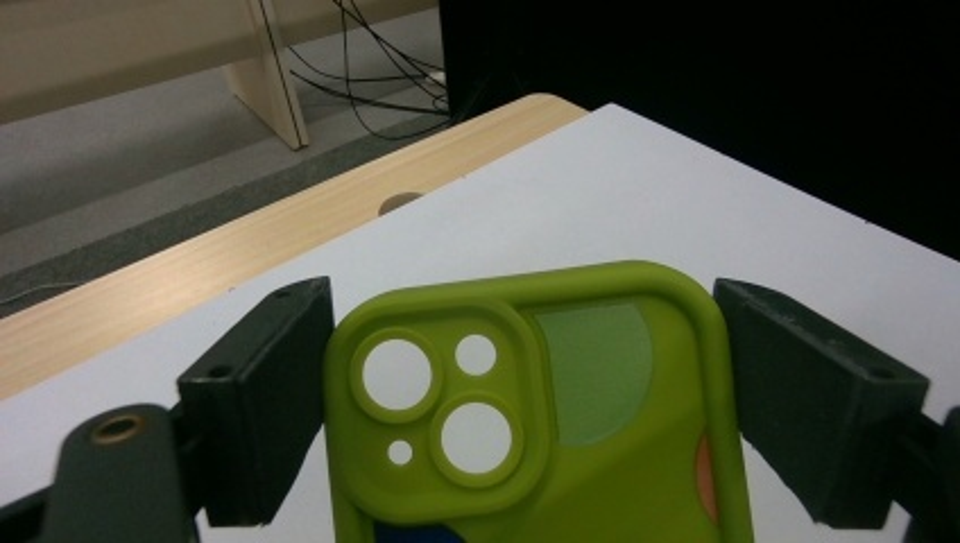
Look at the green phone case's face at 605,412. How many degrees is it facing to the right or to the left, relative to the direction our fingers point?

Left by 2 deg.

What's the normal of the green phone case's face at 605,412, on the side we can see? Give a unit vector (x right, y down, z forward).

[-0.03, -0.04, -1.00]

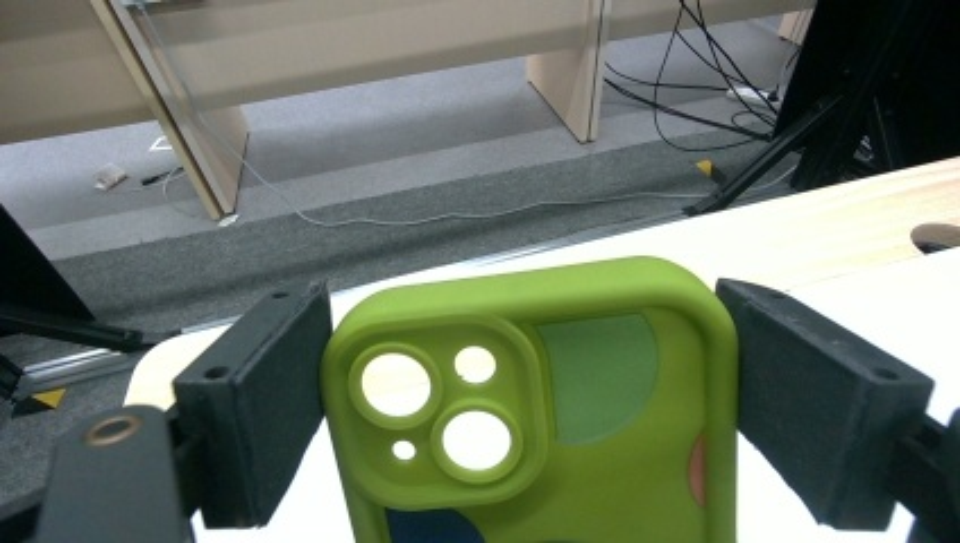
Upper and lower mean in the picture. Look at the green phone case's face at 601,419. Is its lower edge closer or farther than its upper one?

Farther.

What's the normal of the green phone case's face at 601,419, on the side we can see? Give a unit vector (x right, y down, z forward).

[-0.01, 0.19, -0.98]

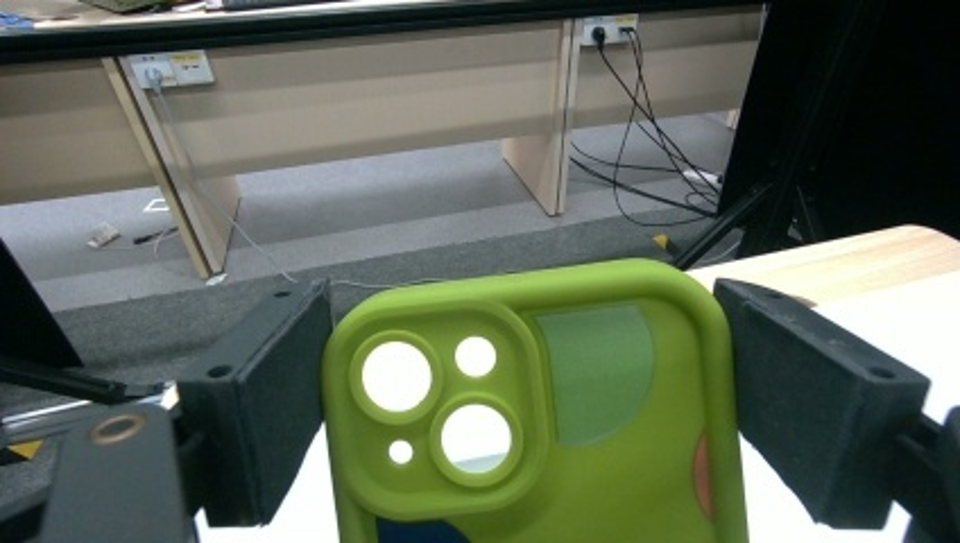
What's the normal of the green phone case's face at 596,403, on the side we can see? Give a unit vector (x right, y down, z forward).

[0.02, 0.06, -1.00]

